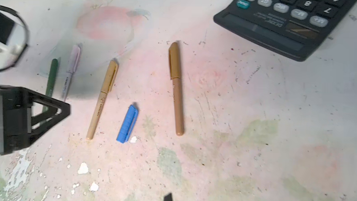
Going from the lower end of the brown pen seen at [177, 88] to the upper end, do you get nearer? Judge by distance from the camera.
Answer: No.
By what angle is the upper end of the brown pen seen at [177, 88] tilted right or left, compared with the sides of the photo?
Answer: Left by 5°.
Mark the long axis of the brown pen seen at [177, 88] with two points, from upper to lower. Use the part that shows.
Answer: [173, 42] and [180, 135]
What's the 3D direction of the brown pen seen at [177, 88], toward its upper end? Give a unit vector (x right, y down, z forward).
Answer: (-0.07, -0.95, 0.31)
